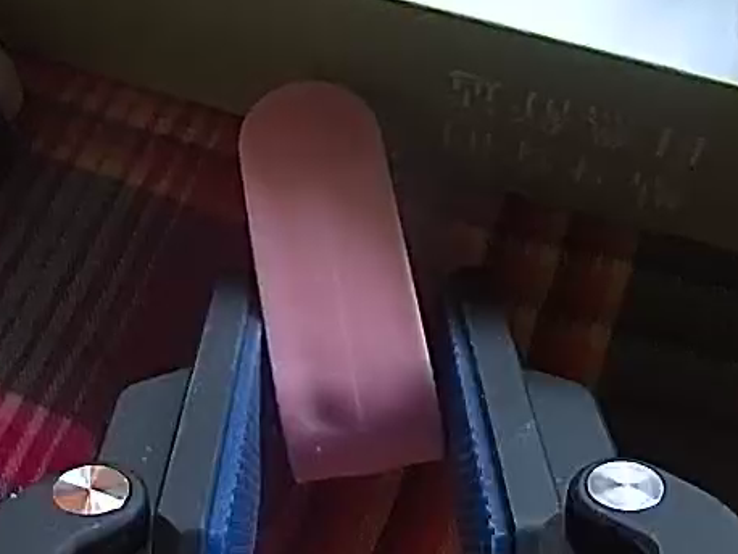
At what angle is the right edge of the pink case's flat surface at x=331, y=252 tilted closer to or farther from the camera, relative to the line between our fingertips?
2 deg closer
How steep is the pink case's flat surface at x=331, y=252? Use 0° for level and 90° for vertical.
6 deg
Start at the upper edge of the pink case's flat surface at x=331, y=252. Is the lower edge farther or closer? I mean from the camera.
Closer
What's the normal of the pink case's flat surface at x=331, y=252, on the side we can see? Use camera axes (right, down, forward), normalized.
(-0.01, -0.34, -0.94)
